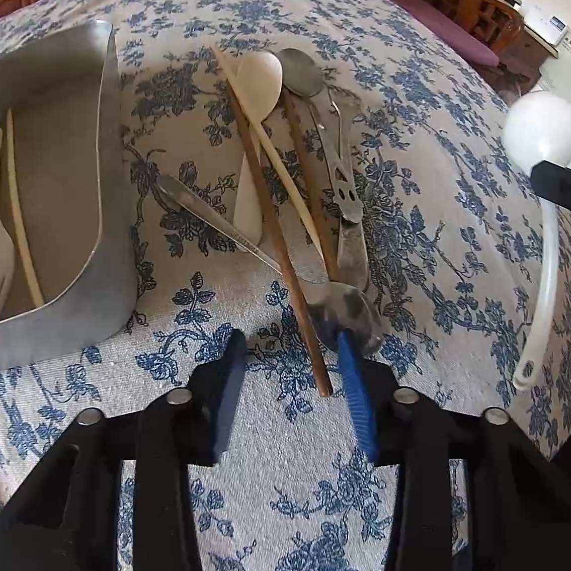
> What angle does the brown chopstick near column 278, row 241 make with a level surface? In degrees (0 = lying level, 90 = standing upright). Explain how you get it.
Ends: lower column 328, row 396; upper column 230, row 87
Axis, upper to lower (right, down, forward): (0.29, 0.91, -0.29)
Up: (0.19, -0.33, -0.92)
Result: 1 degree
